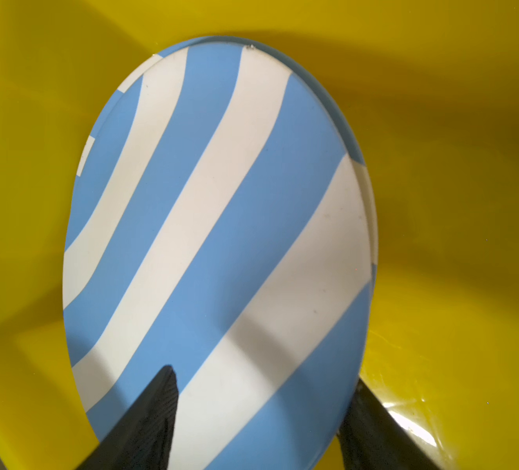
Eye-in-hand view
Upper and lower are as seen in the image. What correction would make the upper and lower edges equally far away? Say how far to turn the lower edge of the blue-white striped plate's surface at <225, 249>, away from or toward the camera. 0 degrees
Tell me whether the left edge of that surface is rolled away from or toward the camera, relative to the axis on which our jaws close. Away
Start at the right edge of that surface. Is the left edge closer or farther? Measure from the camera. Farther
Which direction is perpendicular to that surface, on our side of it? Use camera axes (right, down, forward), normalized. [-0.53, -0.03, -0.85]
